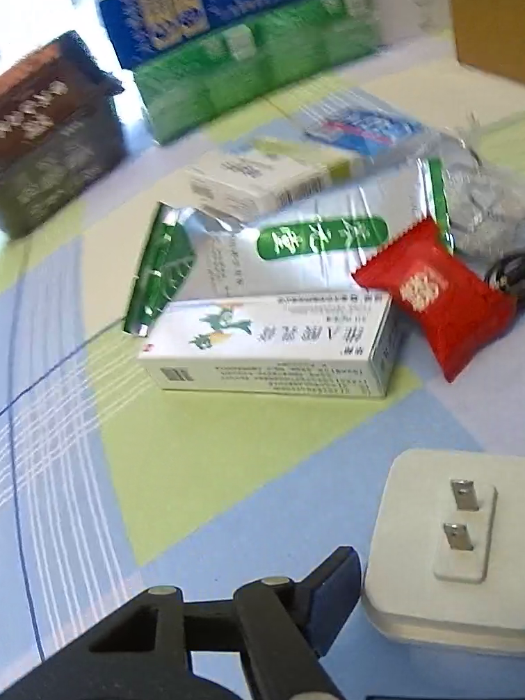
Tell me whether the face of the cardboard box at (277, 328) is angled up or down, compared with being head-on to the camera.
up

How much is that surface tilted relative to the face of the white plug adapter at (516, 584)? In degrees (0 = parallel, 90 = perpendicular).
2 degrees

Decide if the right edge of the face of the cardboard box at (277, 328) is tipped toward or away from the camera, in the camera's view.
toward

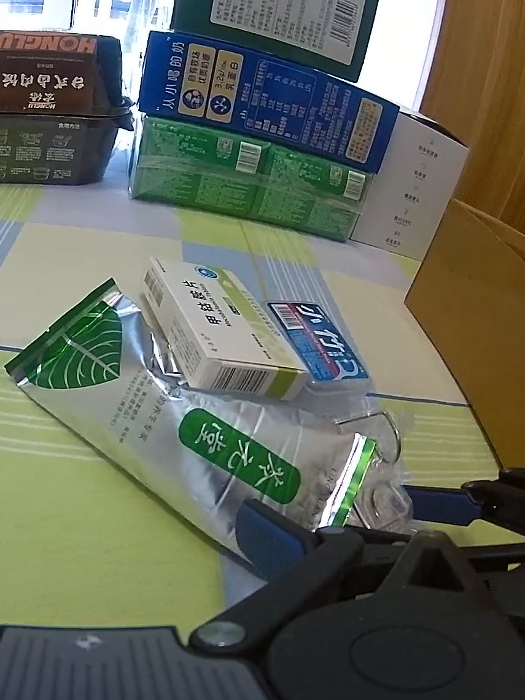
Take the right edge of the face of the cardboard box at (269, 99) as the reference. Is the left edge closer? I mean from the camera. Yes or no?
yes

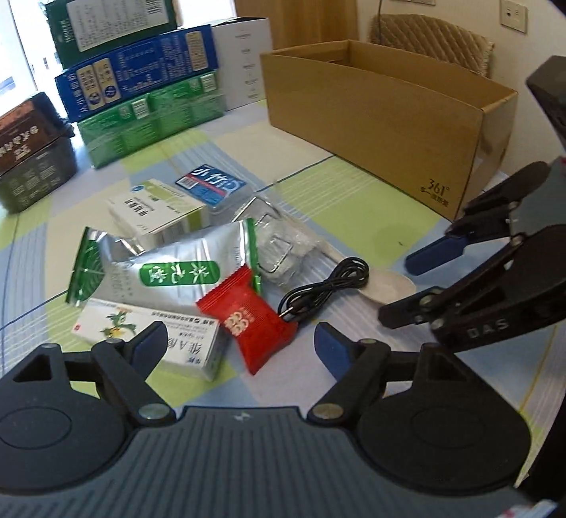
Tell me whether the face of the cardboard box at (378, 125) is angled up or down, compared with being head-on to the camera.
down

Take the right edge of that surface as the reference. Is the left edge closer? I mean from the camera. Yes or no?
no

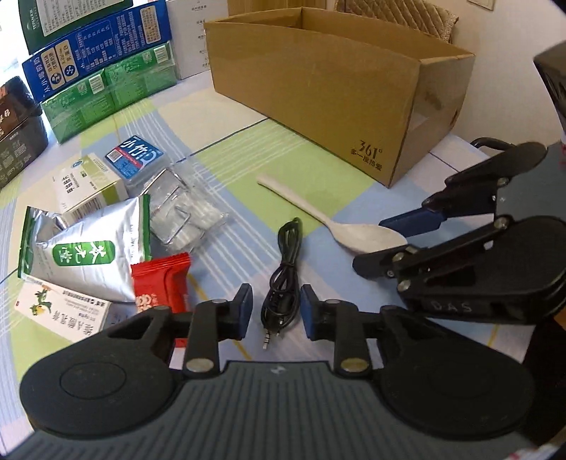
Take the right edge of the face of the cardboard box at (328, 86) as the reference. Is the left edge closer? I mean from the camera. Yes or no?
no

